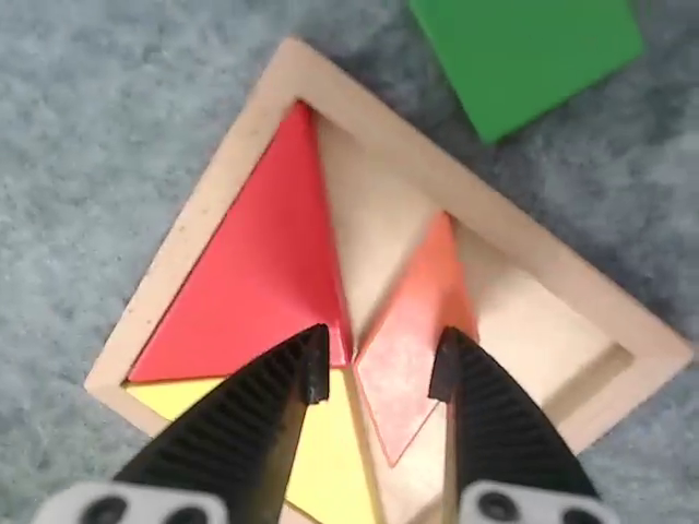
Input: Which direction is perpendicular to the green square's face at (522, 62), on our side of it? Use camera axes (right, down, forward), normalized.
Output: x=-0.20, y=0.37, z=-0.91
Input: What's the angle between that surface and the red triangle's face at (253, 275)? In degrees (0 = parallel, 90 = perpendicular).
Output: 2 deg
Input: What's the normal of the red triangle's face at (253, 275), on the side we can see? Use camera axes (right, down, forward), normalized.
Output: x=-0.21, y=0.33, z=-0.92
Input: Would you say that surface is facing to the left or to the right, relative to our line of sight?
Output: left
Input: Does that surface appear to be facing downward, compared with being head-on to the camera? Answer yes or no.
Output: yes
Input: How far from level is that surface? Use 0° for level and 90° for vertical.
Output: 1 deg
